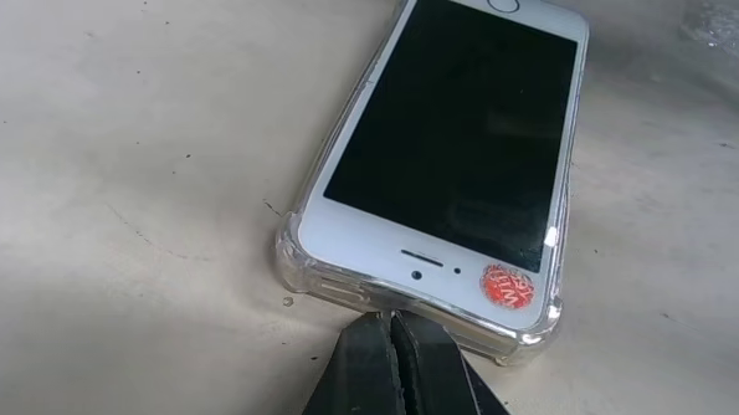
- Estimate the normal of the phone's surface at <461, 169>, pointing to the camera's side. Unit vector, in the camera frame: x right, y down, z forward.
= (0.21, -0.60, -0.77)
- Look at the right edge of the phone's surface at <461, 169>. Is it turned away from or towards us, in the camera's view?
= away
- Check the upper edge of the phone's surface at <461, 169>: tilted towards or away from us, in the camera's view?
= away
